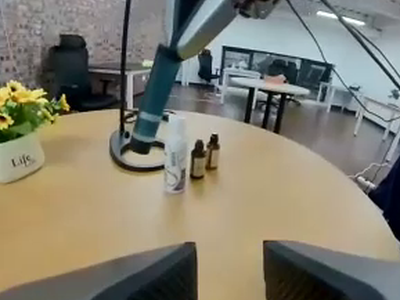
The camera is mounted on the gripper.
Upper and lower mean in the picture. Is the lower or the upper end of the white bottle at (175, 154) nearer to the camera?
the upper end
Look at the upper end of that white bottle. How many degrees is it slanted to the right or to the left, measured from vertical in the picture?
1 degree to the right
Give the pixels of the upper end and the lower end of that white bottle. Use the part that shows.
(176, 115) and (175, 192)
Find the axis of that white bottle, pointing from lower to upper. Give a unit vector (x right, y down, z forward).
[0.06, -0.94, -0.35]
